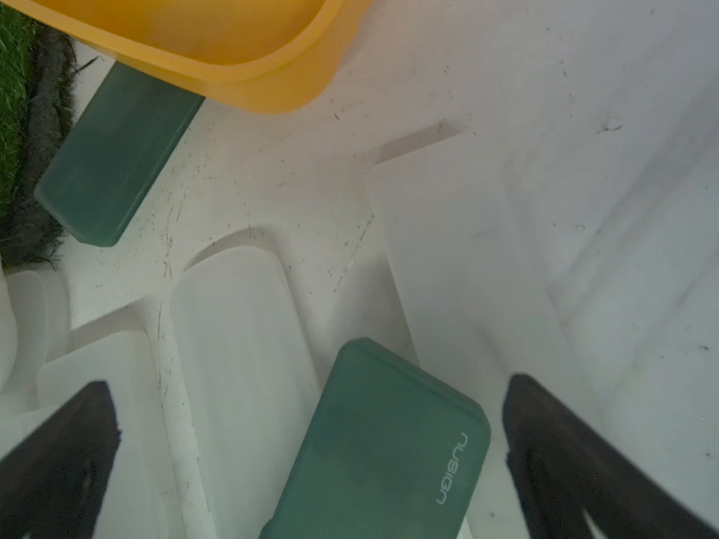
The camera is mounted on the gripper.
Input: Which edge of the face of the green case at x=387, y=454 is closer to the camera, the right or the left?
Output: Right.
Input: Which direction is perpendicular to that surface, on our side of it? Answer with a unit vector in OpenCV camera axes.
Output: [-0.21, 0.00, -0.98]
